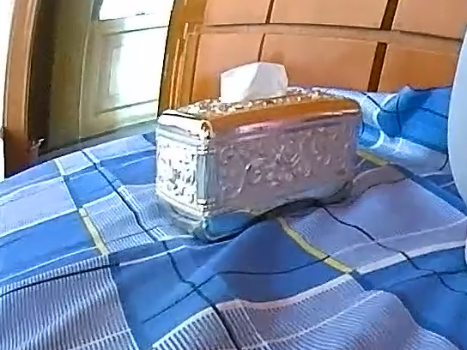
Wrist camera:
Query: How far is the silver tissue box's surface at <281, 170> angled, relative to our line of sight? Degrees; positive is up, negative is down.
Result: -14
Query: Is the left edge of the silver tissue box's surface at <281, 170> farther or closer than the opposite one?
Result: Closer.
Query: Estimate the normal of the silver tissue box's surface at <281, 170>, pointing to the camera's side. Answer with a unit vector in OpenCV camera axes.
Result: (0.47, 0.20, -0.86)
